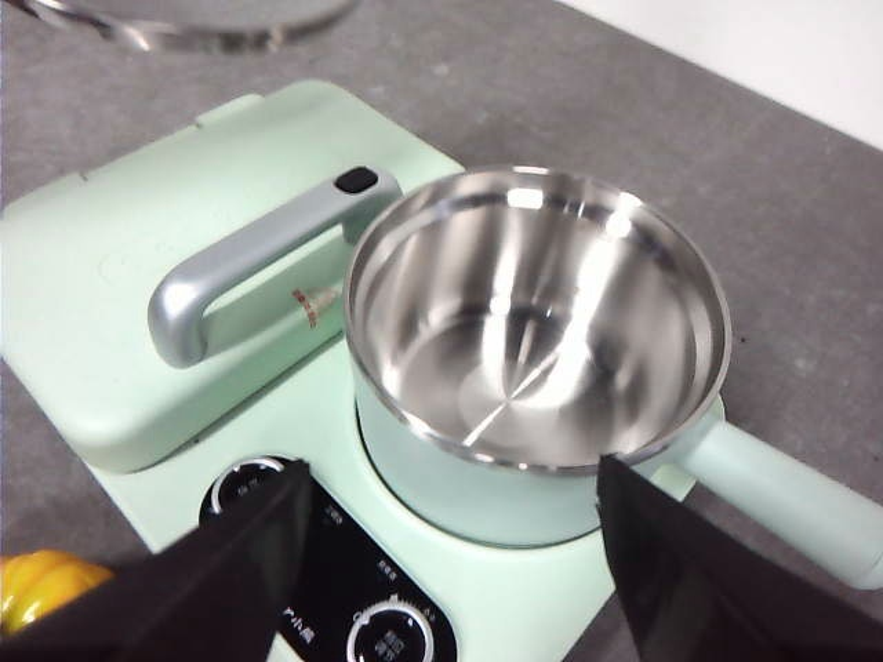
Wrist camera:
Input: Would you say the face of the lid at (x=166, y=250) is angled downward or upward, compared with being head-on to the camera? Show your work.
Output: Normal (right, down, forward): [0.05, -0.59, -0.81]
Result: Up.
